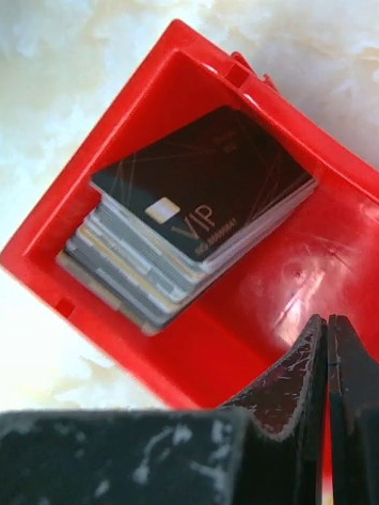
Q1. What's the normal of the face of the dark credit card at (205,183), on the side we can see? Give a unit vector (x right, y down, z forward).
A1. x=0.19, y=-0.49, z=-0.85

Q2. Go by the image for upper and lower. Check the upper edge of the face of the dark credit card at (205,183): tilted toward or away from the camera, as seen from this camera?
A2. Away.

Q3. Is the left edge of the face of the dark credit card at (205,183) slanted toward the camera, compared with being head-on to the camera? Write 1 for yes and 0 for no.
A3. 1

